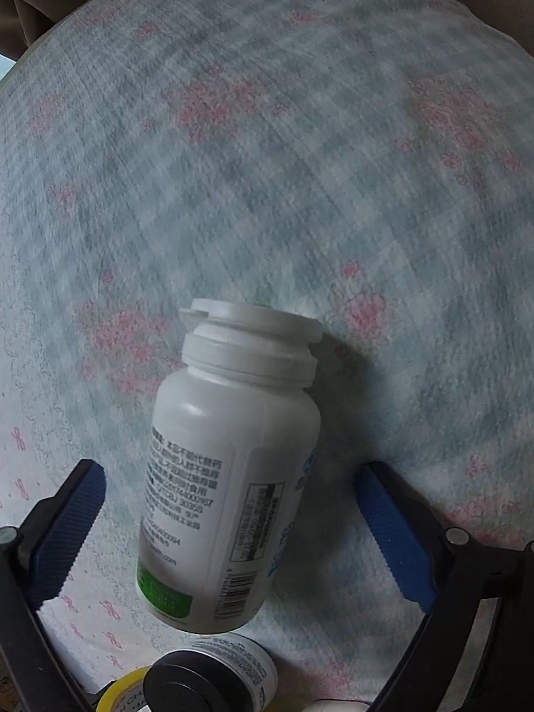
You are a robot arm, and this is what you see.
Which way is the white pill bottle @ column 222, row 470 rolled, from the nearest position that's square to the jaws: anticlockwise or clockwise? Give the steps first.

Ends: upper column 253, row 304; lower column 189, row 631
Axis, lower to upper (right, down, forward): (0.19, -0.98, -0.01)
Fingers: (-0.11, -0.20, 0.97)
Result: Clockwise

